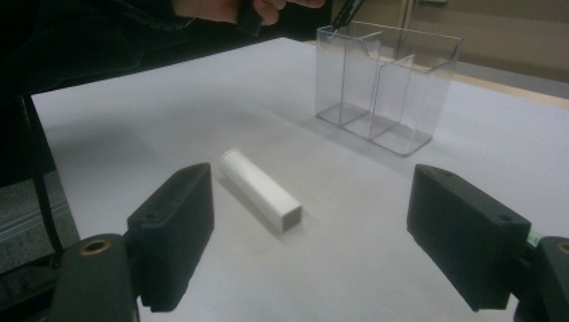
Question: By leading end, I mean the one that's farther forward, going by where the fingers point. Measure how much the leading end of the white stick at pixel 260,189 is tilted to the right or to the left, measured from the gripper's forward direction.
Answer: Left by 39°

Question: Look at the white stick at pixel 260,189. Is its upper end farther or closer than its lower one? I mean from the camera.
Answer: Farther

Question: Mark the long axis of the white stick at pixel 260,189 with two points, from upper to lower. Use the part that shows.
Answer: 225,153 and 295,225

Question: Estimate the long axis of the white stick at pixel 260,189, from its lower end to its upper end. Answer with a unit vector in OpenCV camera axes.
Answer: [-0.60, -0.50, 0.62]

